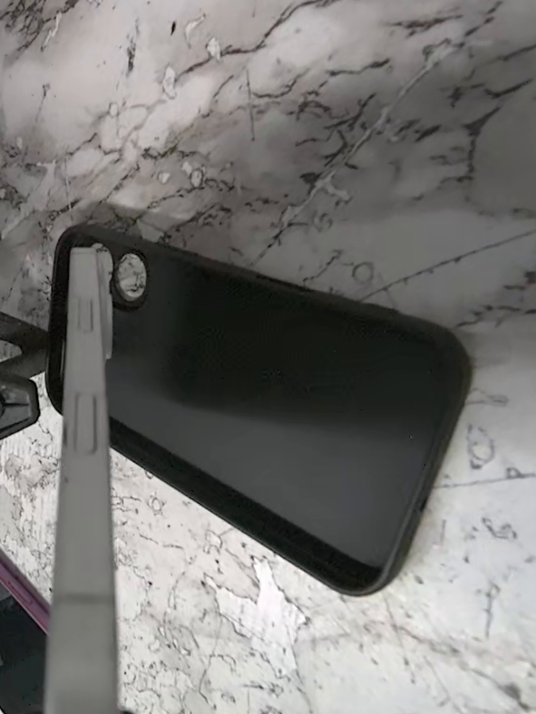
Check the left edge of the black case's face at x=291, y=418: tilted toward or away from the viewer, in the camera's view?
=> Away.
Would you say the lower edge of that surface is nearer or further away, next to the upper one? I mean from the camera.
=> Further away.
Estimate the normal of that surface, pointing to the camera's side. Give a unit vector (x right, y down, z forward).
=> [-0.53, 0.08, -0.85]
